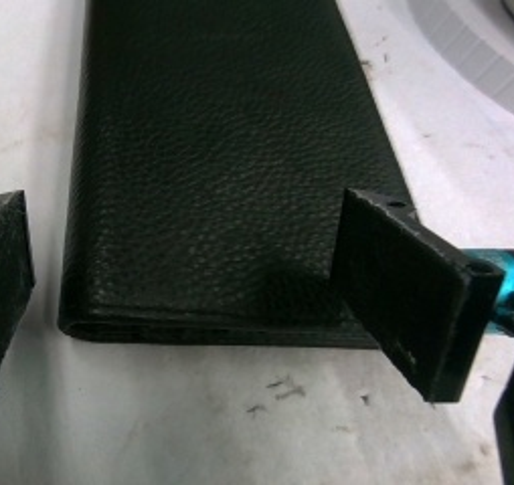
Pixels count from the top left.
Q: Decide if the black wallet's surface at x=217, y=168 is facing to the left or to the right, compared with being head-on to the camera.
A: To the right
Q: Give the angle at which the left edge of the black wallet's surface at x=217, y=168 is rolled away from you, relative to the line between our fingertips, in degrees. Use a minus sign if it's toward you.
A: -9
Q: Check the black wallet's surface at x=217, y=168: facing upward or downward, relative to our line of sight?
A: Upward
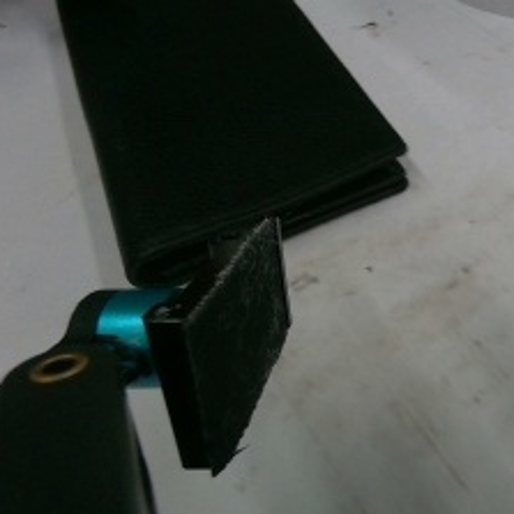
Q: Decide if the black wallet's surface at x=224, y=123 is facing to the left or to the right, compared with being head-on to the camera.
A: To the left
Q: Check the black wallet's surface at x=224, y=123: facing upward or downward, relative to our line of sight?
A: Upward
